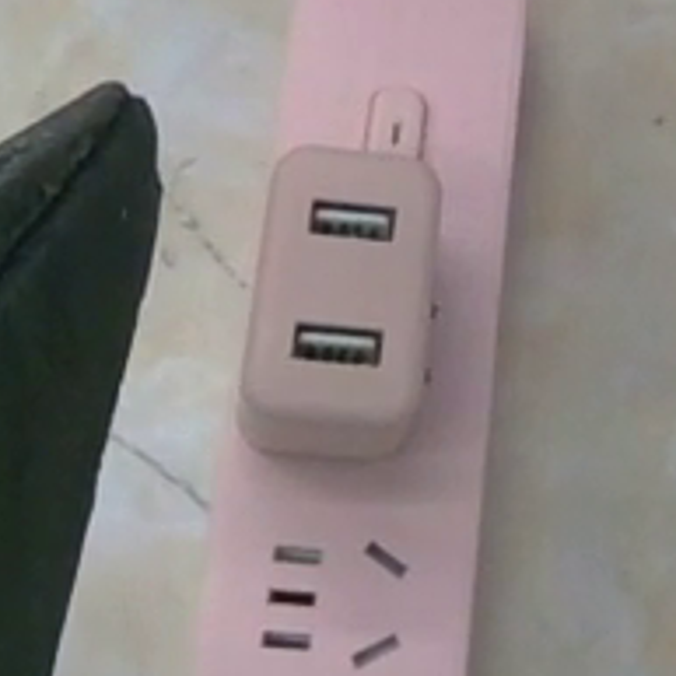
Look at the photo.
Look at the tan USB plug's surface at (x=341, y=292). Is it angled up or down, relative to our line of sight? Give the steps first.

Normal (right, down, forward): [0.00, -0.17, -0.99]
Result: up

